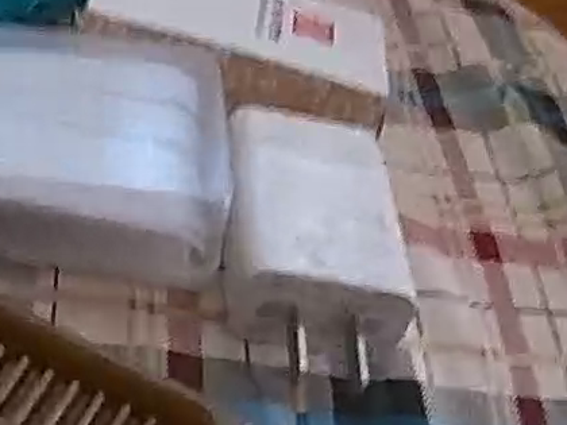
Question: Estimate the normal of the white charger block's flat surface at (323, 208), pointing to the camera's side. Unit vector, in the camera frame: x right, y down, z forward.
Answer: (0.27, -0.69, -0.67)

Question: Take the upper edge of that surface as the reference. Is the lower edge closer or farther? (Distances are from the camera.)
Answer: closer

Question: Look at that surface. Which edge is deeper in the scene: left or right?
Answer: the right edge

